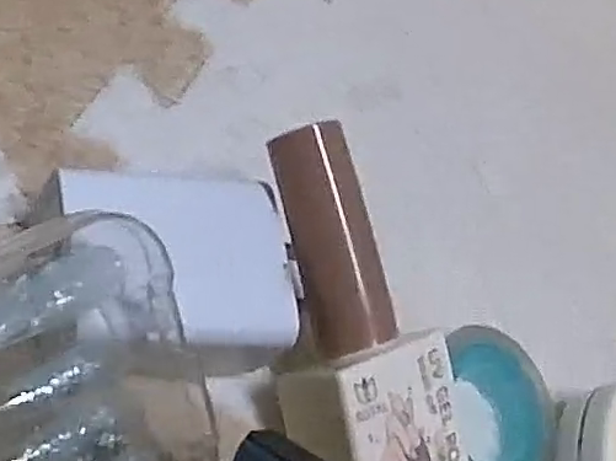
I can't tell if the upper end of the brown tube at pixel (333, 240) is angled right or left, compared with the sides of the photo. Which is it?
left
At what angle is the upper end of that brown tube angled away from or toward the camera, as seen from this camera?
3 degrees away from the camera
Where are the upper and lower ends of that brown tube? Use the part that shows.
(302, 127) and (361, 354)
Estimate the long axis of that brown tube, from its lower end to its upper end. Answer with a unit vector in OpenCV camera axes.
[-0.26, -0.96, 0.08]
